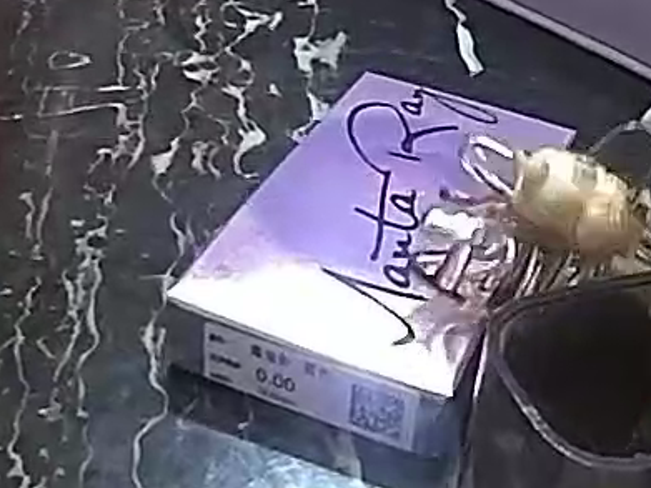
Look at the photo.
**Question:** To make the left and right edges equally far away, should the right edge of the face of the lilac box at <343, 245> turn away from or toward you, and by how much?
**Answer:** turn it toward me by 8°

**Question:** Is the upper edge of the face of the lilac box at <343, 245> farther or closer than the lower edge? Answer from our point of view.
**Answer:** farther

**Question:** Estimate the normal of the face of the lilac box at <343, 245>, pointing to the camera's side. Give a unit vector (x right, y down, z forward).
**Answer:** (0.07, -0.78, -0.62)

